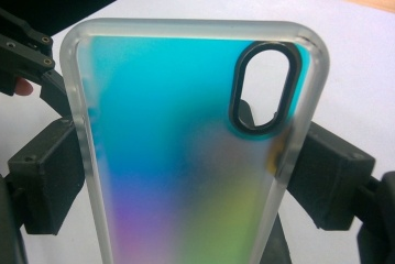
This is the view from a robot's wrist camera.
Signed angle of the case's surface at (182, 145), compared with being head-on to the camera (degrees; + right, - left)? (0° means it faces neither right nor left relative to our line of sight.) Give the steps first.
Normal (right, down, forward): x=0.07, y=0.45, z=-0.89
Result: 1
